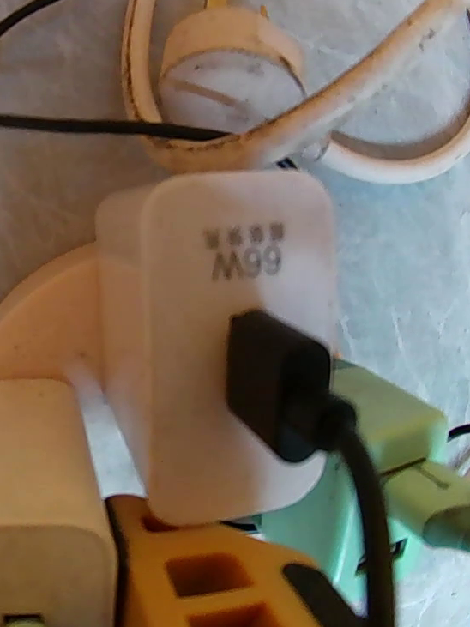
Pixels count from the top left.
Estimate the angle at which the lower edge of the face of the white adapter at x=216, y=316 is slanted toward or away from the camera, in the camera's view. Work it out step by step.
Normal (right, down, forward): [0.37, 0.17, -0.91]
Result: 11° away.

